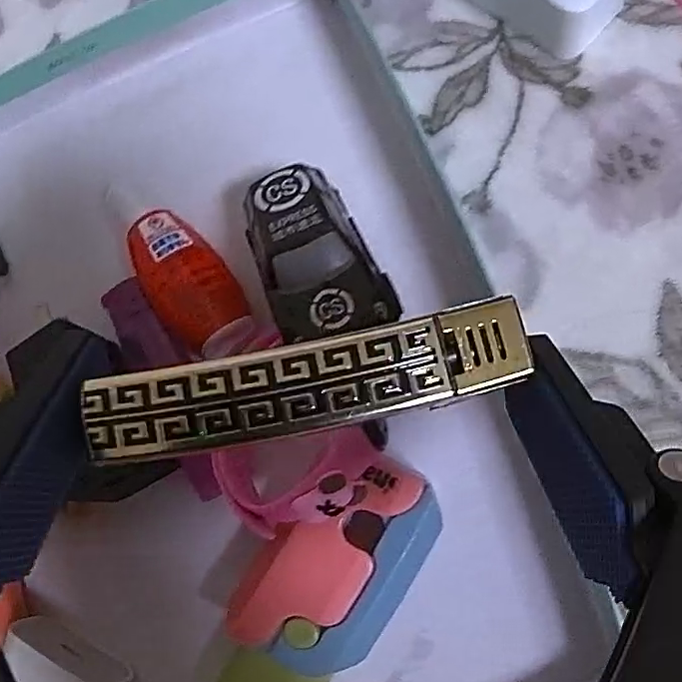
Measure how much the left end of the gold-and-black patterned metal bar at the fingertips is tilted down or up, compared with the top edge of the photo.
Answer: Down by 12 degrees.
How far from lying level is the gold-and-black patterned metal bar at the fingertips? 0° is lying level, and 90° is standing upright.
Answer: 13 degrees.
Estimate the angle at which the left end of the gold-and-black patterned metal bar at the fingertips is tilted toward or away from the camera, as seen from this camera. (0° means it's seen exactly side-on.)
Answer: Toward by 2 degrees.
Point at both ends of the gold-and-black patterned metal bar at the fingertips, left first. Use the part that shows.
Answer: (84, 429) and (525, 331)
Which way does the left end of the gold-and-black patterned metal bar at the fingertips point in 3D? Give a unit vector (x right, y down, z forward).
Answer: x=-0.97, y=0.23, z=-0.11
